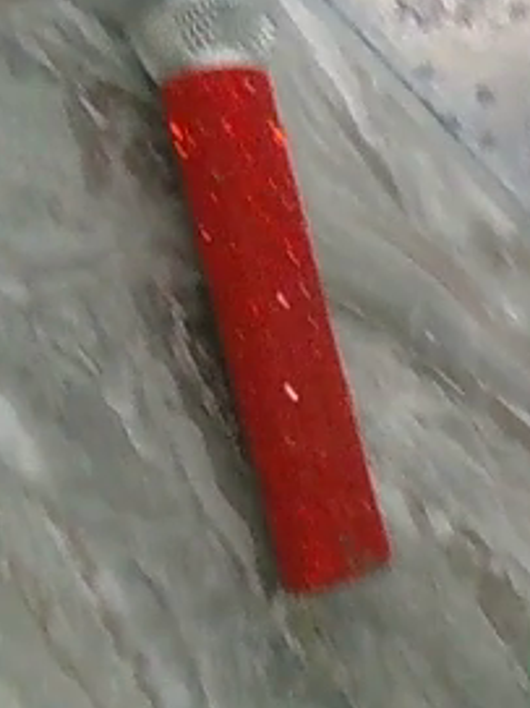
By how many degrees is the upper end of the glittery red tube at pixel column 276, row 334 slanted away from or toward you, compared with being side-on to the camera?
9 degrees away
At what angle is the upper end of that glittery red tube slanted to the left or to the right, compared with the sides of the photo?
13 degrees left
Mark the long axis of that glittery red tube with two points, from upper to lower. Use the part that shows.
column 214, row 67 and column 336, row 587
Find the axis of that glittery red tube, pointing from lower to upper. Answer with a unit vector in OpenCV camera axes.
x=-0.21, y=-0.97, z=0.13
